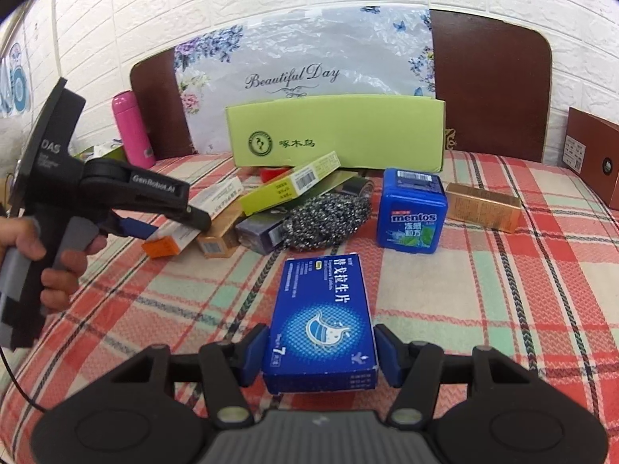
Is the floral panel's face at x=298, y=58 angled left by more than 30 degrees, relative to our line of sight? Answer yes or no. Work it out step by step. Normal (right, down, forward): x=-0.28, y=0.53, z=-0.80
Result: No.
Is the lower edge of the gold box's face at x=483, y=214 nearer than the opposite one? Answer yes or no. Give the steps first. Normal (right, down, forward): x=-0.54, y=0.45, z=-0.71
Result: No.
